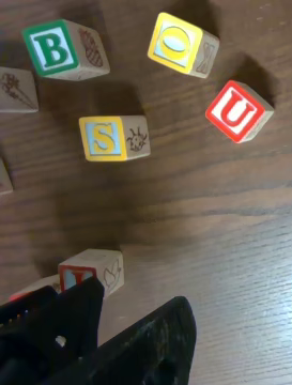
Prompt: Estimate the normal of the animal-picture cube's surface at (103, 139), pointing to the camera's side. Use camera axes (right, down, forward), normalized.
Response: (-0.51, 0.23, -0.83)

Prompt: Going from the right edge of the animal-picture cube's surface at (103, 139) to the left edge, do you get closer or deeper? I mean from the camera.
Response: Deeper.

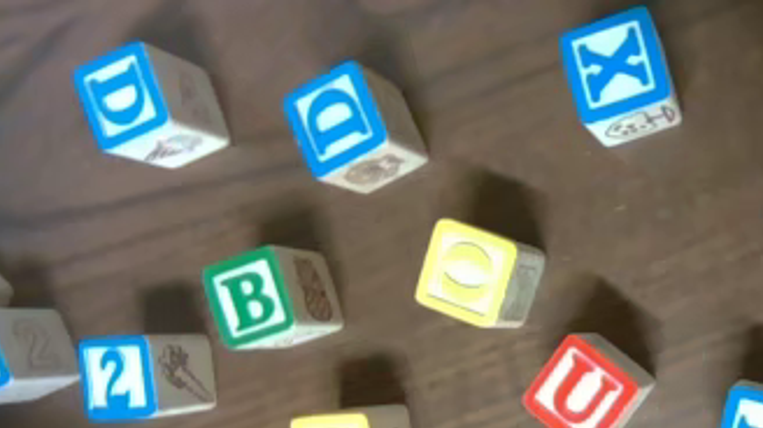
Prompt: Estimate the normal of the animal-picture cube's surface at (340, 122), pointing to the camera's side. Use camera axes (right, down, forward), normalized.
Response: (-0.49, -0.13, -0.86)

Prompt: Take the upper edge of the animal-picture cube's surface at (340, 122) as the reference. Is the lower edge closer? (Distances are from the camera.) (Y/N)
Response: Y

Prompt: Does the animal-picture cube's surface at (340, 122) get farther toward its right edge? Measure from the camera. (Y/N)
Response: N

